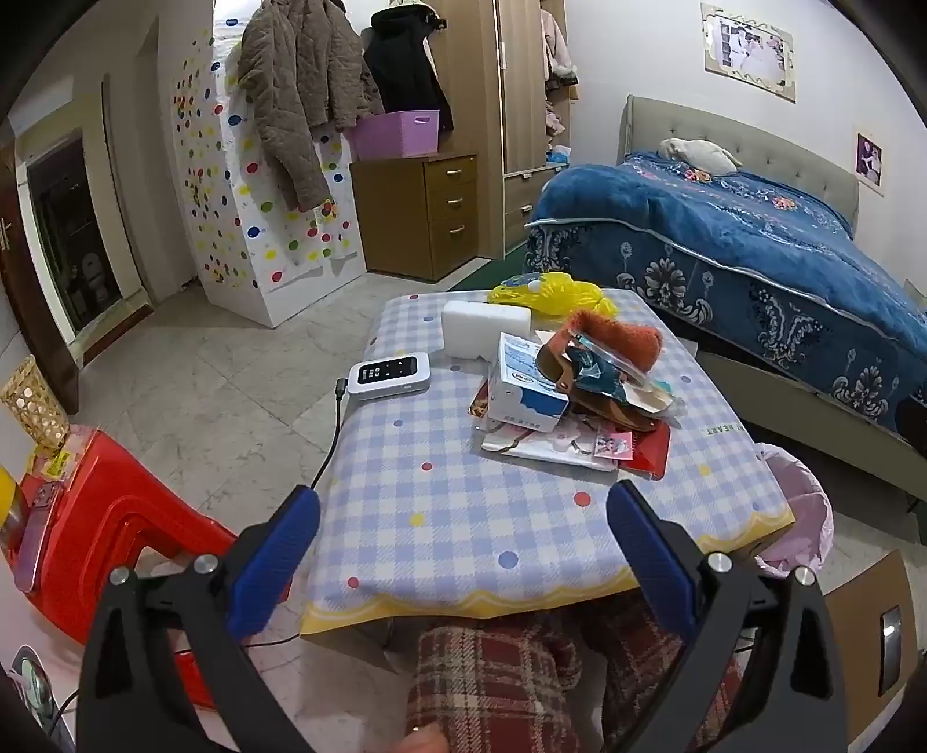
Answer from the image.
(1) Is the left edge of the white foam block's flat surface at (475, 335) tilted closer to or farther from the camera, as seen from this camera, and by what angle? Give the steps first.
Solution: Normal (right, down, forward): x=-0.27, y=0.64, z=-0.72
Result: farther from the camera by 17°
